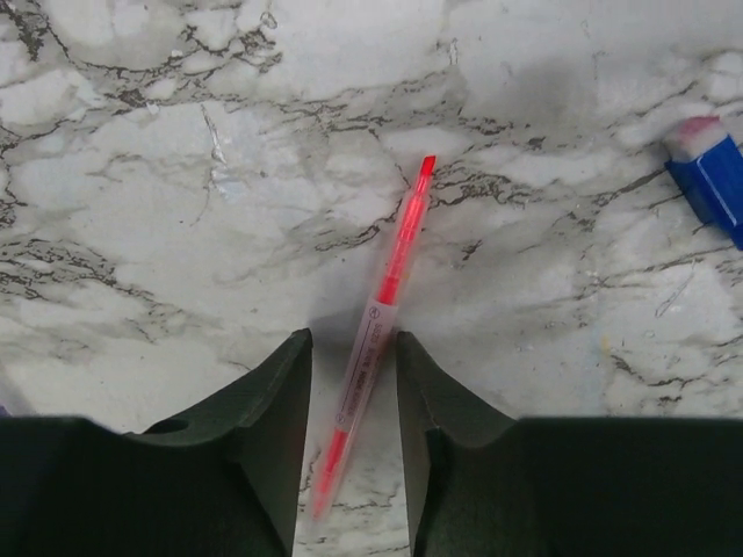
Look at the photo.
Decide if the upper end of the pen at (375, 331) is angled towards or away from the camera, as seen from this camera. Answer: Towards the camera.
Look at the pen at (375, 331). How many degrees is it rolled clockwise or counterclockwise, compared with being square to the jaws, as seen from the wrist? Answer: 18° clockwise.
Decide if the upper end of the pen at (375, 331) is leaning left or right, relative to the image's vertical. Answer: Right.
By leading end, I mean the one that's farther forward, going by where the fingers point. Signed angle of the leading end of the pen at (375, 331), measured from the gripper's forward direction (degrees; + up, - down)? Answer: 61
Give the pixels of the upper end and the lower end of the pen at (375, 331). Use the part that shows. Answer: (431, 155) and (315, 519)
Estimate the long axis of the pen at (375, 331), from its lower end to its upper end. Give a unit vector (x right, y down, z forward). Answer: x=0.27, y=-0.90, z=-0.34
